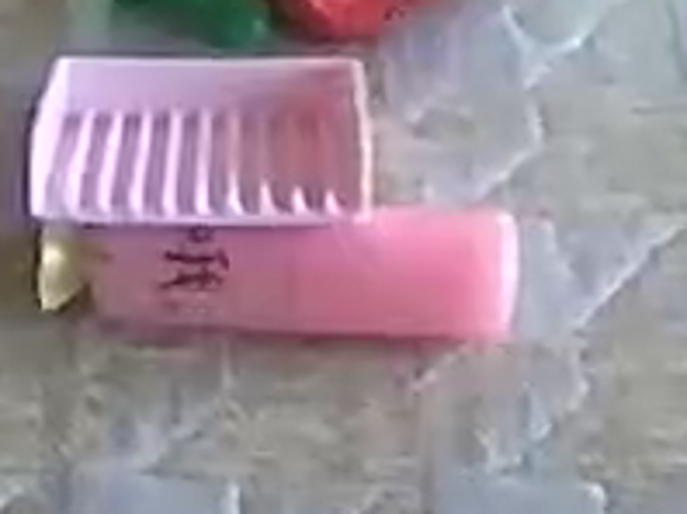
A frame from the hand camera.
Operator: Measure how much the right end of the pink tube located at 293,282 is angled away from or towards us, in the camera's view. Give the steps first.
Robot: Ends: right 518,271; left 67,289
Axis, left to right (right, down, forward): [1.00, -0.04, -0.04]
Result: 3 degrees towards
